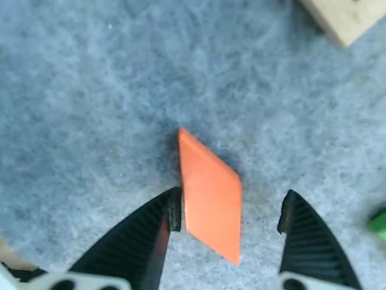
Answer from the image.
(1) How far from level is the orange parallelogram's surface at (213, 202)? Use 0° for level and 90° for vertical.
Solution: 2 deg
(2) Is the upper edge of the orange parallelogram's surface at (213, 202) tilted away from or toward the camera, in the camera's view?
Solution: toward the camera
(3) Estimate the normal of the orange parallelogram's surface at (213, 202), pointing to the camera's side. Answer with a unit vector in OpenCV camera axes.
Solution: x=0.01, y=0.41, z=-0.91
